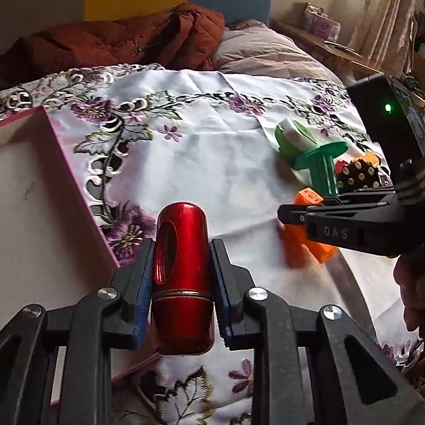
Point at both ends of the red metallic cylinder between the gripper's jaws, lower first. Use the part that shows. <182, 354> and <182, 202>
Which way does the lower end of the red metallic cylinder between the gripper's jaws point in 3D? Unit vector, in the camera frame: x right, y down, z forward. x=0.07, y=0.83, z=-0.56
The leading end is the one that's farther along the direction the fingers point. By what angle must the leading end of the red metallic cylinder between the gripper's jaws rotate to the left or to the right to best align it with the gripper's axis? Turn it 1° left.
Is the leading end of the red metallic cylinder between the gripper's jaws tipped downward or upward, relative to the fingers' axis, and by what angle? 33° up.
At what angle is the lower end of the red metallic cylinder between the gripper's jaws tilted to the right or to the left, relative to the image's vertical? 0°.
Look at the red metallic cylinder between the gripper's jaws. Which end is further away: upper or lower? Upper.
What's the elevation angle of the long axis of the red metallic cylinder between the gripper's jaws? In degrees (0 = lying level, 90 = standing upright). 2°.
